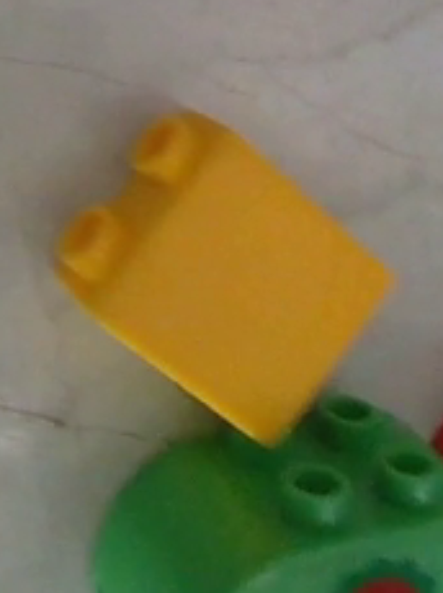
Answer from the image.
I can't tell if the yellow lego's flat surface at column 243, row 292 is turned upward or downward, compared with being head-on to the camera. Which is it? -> Down.
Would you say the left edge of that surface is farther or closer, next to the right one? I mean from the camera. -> Closer.
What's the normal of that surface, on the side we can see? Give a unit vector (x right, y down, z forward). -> (0.43, 0.35, -0.83)
